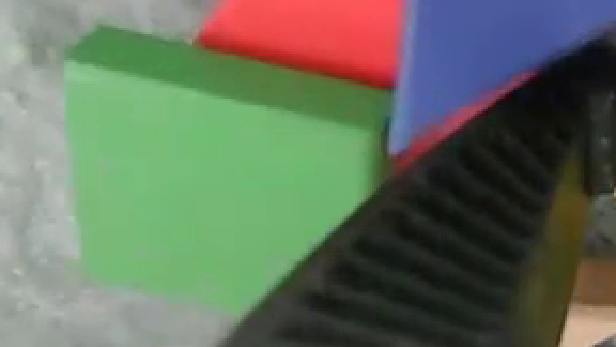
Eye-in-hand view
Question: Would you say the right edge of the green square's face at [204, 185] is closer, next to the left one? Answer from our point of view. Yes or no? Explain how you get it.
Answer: Normal (right, down, forward): [-0.34, 0.66, -0.67]
Result: Yes.

